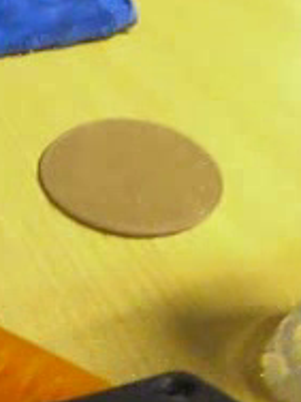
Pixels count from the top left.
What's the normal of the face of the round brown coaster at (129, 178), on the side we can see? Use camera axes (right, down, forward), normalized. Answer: x=0.27, y=-0.69, z=-0.68
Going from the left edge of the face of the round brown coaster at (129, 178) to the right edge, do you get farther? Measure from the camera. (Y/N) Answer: Y
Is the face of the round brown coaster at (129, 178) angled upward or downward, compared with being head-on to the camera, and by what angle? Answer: upward by 47°
